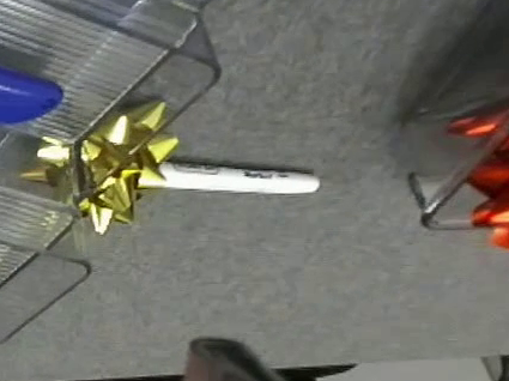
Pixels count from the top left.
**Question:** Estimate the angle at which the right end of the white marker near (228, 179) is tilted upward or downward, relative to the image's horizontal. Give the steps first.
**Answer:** Ends: right (319, 185); left (144, 173)
Result: 4° downward

